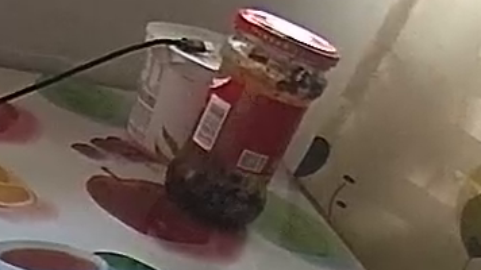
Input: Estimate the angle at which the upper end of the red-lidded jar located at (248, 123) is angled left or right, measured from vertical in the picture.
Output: Right by 24°
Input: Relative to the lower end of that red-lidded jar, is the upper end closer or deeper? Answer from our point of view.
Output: Closer
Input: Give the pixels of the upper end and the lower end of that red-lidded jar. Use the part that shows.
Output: (293, 23) and (204, 224)
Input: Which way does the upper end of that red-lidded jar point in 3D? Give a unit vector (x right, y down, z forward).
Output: (0.38, -0.88, -0.28)
